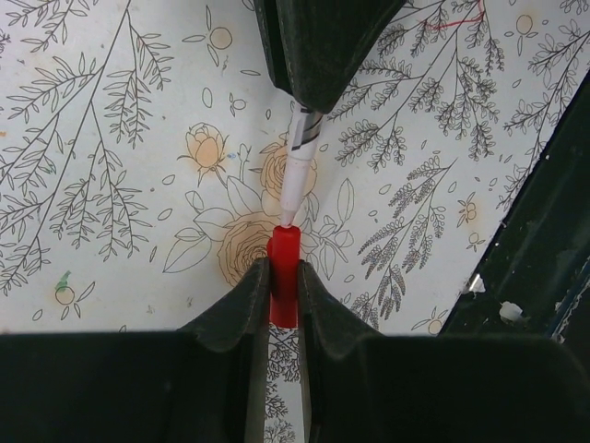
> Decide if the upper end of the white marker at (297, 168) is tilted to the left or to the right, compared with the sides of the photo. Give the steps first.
Ends: upper (310, 107); lower (285, 226)
Result: Right.
